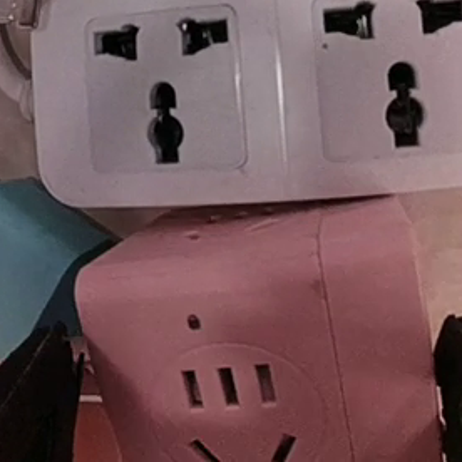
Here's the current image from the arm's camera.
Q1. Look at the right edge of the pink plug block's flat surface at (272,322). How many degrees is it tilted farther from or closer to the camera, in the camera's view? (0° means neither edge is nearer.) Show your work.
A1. Normal (right, down, forward): [-0.13, 0.21, -0.97]
Result: Closer by 4°

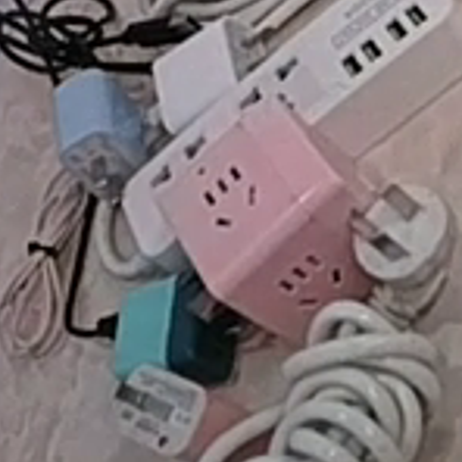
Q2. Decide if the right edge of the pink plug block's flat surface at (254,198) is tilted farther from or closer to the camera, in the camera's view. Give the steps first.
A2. Normal (right, down, forward): [-0.60, -0.43, -0.68]
Result: Closer

